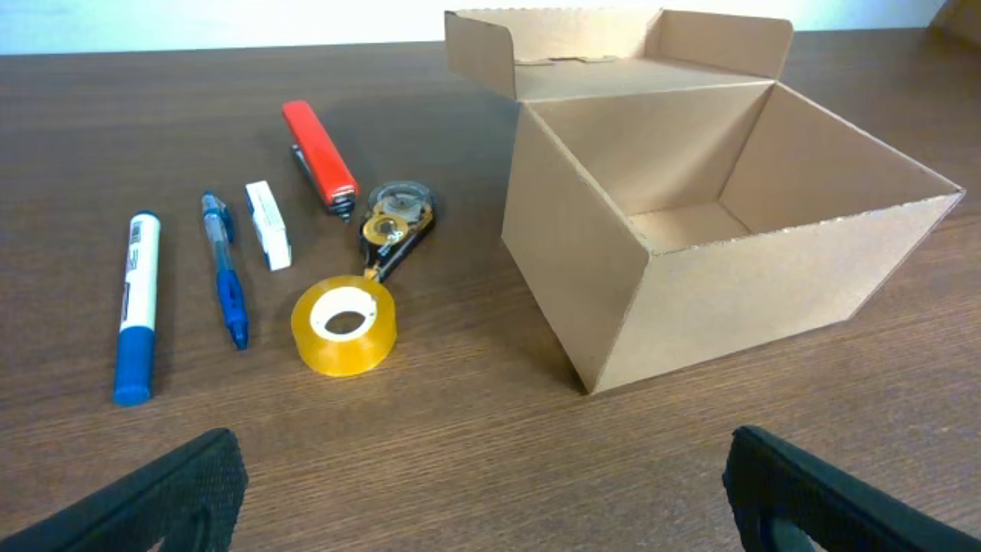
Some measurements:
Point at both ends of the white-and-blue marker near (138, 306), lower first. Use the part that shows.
(130, 404) and (147, 210)

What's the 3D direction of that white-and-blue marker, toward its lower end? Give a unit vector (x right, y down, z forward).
(0.37, 0.71, -0.61)

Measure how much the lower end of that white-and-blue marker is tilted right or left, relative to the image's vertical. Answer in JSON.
{"direction": "left", "degrees": 5}

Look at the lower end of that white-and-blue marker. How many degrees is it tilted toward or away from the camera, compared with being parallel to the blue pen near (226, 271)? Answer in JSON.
{"direction": "away", "degrees": 4}

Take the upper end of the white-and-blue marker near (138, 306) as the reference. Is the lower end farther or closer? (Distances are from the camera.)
closer

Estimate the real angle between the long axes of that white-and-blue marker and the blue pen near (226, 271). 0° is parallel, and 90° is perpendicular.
5 degrees

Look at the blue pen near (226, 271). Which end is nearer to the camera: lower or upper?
the lower end

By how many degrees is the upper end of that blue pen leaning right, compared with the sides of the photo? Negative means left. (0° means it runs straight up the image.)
-10

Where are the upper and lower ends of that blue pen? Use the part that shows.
(211, 191) and (240, 349)

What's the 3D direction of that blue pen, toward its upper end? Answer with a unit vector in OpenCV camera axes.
(-0.45, -0.66, 0.61)

